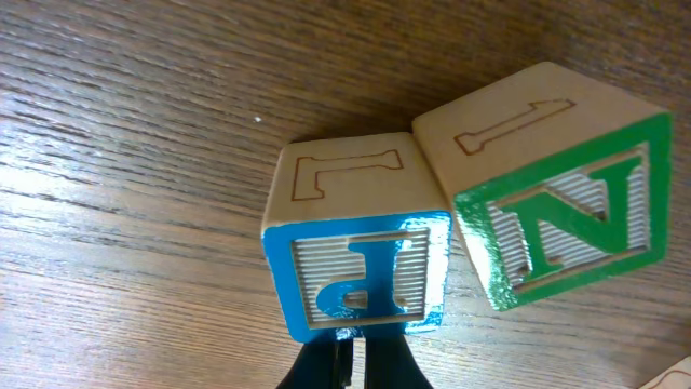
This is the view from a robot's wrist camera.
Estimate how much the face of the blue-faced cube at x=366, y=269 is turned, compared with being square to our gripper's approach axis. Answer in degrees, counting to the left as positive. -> -2
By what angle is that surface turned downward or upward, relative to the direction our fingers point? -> 6 degrees down.
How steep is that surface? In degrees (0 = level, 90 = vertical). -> 1 degree.
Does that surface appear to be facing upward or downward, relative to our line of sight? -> Down.
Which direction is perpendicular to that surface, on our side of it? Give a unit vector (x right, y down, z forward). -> x=0.04, y=0.53, z=-0.85
